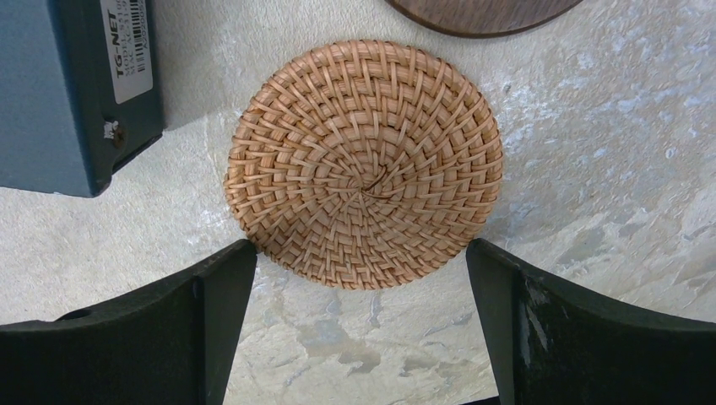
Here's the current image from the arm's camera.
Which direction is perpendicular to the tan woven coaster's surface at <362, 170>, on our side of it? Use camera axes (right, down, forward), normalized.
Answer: [-0.02, 0.46, -0.89]
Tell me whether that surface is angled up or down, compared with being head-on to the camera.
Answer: down
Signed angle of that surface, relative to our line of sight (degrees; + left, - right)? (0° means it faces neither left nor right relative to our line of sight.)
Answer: 1
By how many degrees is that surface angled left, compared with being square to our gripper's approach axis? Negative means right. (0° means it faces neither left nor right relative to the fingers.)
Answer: 1
